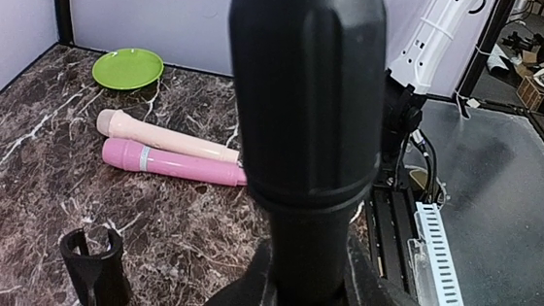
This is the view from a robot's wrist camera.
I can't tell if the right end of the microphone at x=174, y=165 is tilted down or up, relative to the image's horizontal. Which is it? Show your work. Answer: Ends: right x=247, y=177; left x=102, y=148
Result: down
